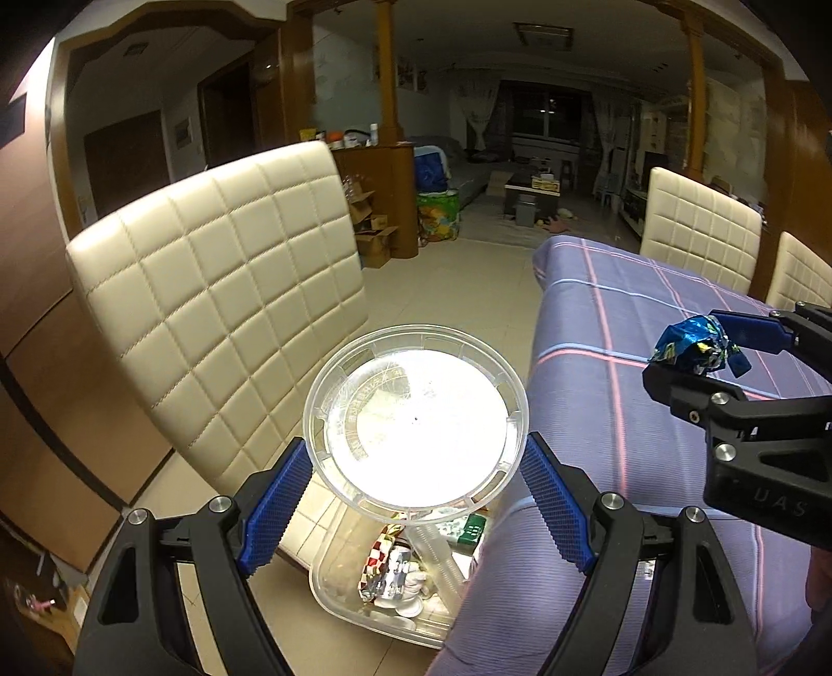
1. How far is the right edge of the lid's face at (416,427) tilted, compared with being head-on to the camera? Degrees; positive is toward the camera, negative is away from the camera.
4
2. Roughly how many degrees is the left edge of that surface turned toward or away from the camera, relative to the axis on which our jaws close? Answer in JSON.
{"direction": "away", "degrees": 5}
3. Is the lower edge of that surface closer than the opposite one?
Yes
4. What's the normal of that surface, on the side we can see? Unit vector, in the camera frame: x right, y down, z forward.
[-0.08, -0.60, -0.80]
